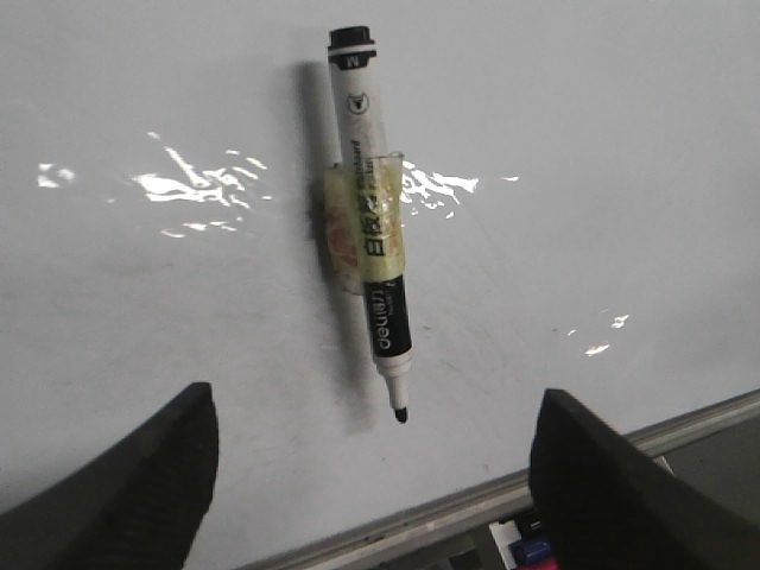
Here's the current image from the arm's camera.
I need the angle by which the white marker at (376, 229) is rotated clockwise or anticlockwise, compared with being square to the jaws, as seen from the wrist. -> Anticlockwise by 10°.
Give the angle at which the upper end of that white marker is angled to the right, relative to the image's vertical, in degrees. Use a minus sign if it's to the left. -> -8
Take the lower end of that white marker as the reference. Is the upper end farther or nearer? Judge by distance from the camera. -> Nearer.
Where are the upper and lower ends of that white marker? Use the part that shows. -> (349, 27) and (402, 422)
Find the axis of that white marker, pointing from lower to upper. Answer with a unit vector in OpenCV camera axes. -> (-0.13, -0.94, -0.32)
